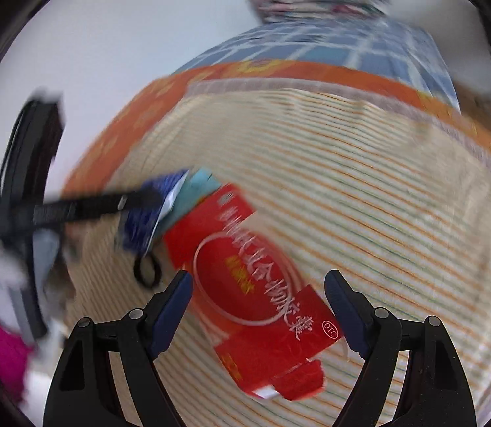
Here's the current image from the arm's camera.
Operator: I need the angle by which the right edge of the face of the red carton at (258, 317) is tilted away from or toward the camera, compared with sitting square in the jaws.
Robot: toward the camera by 14 degrees
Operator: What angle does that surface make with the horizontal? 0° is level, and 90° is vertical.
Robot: 6 degrees
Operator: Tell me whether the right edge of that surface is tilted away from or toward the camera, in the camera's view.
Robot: toward the camera
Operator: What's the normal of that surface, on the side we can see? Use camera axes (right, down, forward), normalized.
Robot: (-0.29, -0.35, -0.89)
